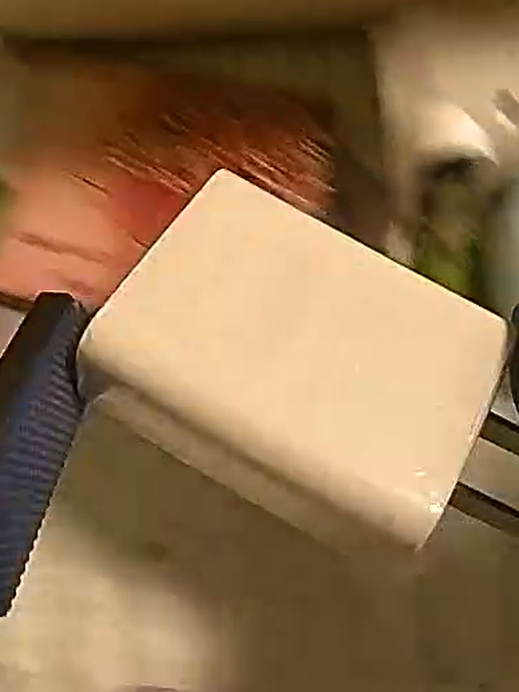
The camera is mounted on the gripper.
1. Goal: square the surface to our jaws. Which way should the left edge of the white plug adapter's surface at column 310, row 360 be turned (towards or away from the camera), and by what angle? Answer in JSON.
{"turn": "away", "degrees": 8}
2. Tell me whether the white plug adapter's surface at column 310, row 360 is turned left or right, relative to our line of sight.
Right.
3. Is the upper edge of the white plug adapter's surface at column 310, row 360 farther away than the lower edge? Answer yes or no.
Yes.
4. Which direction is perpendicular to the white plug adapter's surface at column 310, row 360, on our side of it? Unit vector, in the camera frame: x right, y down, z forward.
[0.11, -0.49, -0.86]
